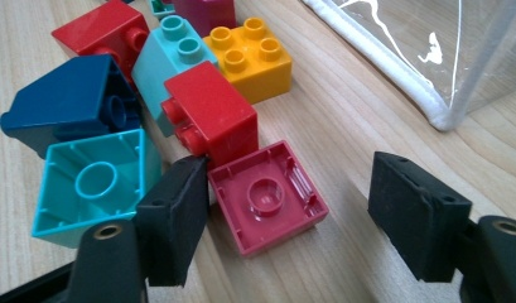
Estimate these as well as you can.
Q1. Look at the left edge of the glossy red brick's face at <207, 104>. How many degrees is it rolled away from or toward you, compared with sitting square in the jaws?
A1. 0°

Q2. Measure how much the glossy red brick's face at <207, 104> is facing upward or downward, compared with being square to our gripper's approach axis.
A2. 45° upward

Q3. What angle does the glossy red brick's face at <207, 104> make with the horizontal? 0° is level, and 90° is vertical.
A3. 2°

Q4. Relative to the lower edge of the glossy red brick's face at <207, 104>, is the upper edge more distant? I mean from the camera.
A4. yes

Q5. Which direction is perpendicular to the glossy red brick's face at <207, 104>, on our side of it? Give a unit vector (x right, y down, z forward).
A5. x=-0.01, y=-0.46, z=-0.89

